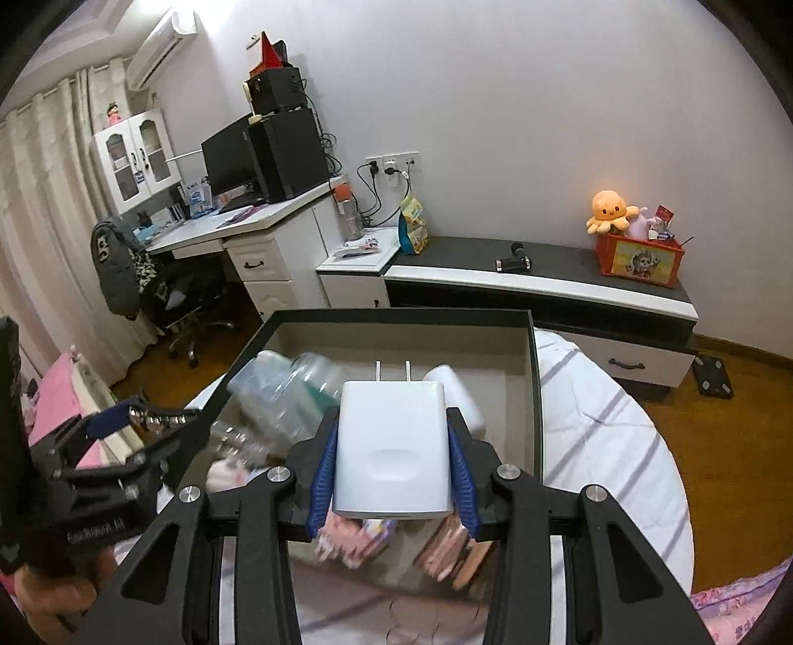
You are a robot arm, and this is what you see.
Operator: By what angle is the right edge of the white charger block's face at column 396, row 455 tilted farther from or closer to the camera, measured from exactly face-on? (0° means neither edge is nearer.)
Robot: 2 degrees farther
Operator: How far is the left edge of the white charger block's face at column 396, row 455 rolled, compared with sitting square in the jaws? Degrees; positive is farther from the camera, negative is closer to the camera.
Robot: -1
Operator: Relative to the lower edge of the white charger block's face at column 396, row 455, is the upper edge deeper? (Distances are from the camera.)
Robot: yep
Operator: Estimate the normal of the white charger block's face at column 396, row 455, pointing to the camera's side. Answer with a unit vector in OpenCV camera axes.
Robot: (0.03, -0.59, -0.80)
